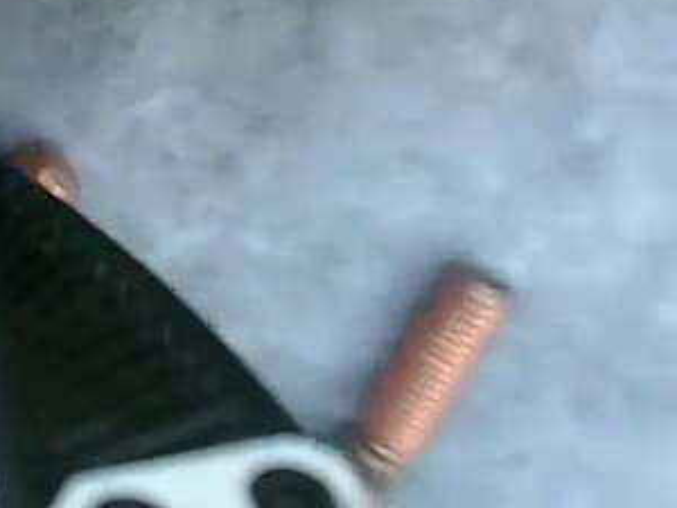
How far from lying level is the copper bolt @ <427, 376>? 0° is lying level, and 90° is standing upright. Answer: 4 deg
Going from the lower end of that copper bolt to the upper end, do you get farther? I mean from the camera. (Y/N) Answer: N
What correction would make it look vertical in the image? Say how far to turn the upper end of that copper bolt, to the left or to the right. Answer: Turn it 33 deg left
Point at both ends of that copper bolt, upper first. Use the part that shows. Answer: <490, 276> and <362, 477>
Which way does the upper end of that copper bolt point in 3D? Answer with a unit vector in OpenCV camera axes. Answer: x=0.46, y=-0.78, z=-0.43
